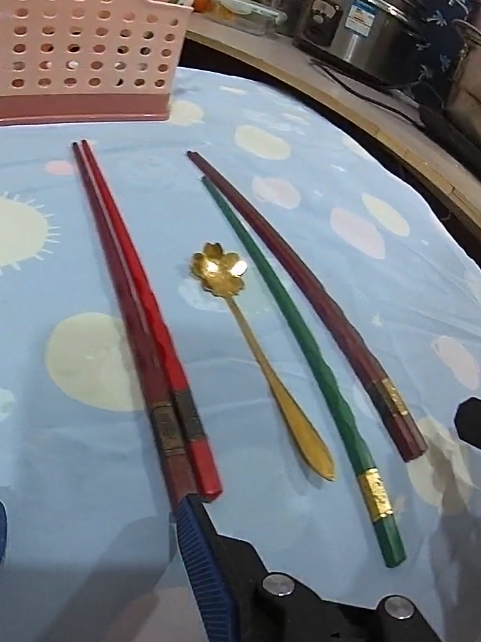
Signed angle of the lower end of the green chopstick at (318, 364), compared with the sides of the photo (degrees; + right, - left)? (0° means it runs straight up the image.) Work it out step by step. Ends: lower (397, 566); upper (203, 178)
Result: 26
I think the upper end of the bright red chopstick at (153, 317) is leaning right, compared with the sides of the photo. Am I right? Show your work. Ends: upper (81, 141); lower (214, 499)
Result: No
